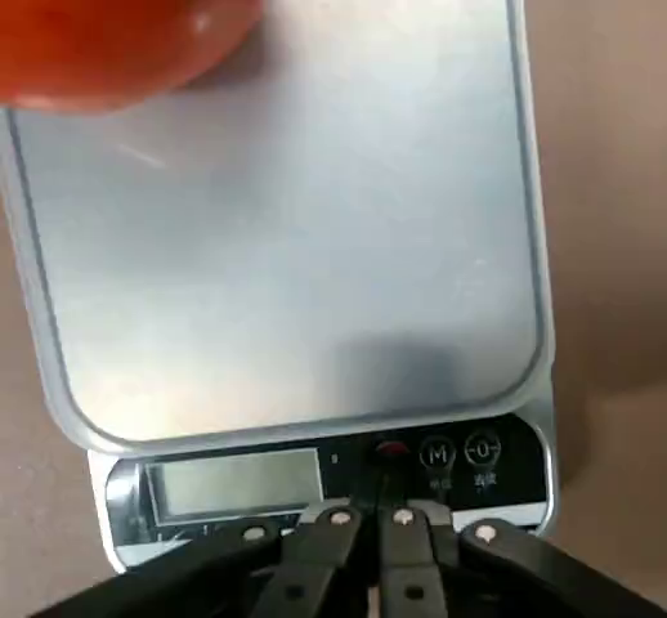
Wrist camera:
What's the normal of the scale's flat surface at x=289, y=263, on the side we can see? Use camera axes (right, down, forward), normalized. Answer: (-0.13, 0.09, -0.99)
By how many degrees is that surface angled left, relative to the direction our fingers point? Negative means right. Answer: -3
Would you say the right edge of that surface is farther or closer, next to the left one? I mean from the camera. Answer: Closer.
